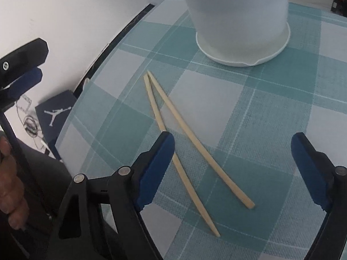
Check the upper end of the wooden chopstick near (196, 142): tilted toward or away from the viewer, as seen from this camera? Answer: away
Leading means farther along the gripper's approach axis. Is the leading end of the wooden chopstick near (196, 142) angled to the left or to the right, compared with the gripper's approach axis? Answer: left
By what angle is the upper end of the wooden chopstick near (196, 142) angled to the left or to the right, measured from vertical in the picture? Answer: 37 degrees left
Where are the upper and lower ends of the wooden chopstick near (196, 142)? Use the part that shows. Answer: (148, 71) and (252, 207)
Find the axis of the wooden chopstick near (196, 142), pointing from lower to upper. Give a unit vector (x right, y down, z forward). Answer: (-0.47, -0.72, 0.50)
